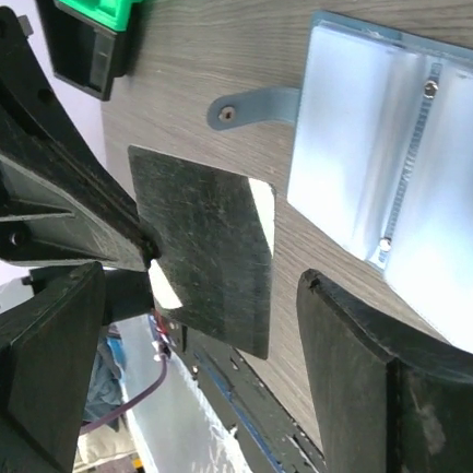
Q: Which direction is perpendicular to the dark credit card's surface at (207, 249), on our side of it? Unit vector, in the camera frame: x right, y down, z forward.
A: x=-0.44, y=0.57, z=-0.69
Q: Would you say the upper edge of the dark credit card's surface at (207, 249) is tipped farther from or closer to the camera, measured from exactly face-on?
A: closer
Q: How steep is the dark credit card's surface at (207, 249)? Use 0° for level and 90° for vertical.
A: 38 deg
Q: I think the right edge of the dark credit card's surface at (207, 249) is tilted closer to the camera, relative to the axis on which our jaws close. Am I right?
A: yes
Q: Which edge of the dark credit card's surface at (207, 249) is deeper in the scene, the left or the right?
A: left
